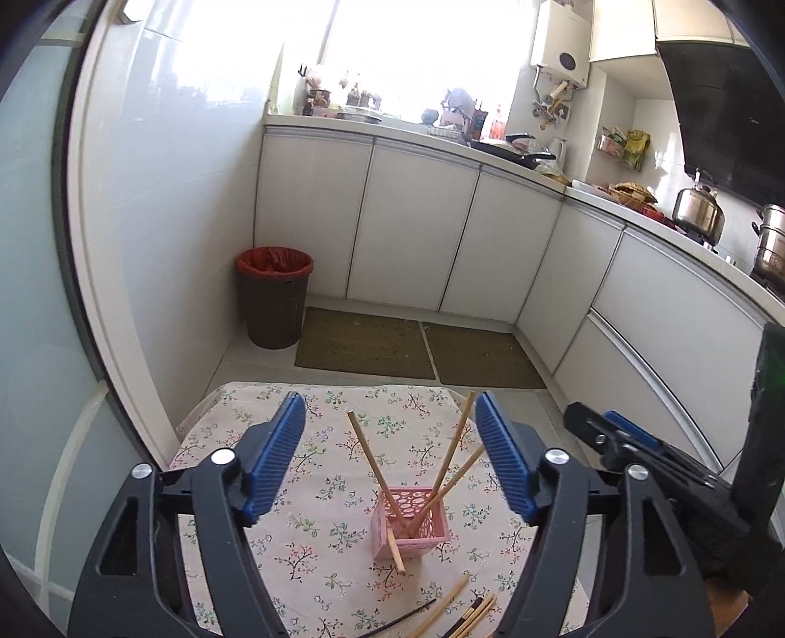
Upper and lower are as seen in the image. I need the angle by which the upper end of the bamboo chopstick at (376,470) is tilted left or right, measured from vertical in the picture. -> left by 26°
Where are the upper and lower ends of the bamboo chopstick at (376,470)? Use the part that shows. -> (349,411) and (405,527)
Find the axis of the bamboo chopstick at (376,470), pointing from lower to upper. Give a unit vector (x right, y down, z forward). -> (-0.35, -0.94, -0.05)
